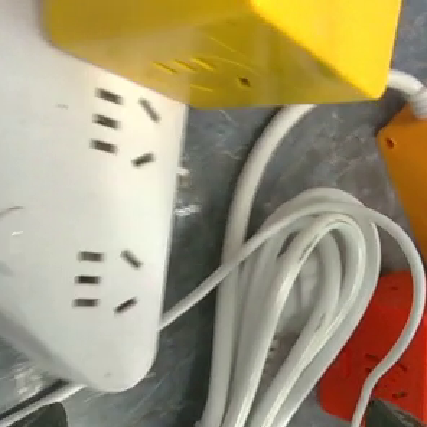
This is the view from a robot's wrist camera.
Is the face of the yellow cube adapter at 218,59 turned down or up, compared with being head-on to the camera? Down.
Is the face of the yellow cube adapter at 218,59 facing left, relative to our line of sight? Yep.
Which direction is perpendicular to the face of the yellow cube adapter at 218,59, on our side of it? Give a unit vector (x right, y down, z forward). (-0.16, 0.98, -0.09)
